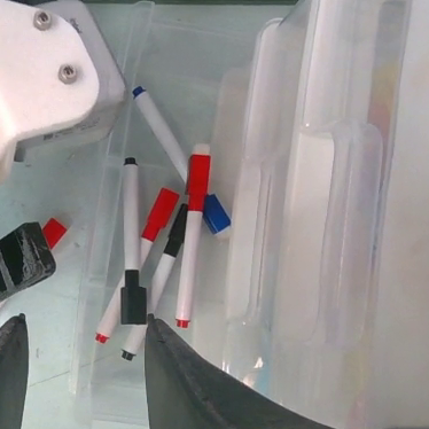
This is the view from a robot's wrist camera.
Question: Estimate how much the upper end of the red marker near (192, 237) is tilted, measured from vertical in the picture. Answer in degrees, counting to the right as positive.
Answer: 6

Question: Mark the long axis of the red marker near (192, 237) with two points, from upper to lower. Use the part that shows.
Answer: (202, 144) and (182, 327)

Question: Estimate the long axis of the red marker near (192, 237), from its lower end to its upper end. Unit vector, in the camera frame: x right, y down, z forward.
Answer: x=0.10, y=-0.99, z=0.01

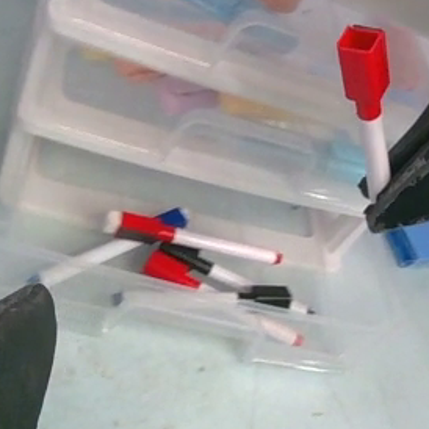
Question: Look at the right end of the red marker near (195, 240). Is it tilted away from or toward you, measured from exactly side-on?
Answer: away from me

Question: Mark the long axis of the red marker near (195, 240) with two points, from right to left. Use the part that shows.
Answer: (282, 259) and (105, 220)

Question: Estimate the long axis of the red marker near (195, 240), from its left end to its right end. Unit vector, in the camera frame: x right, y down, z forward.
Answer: x=0.90, y=0.22, z=0.37

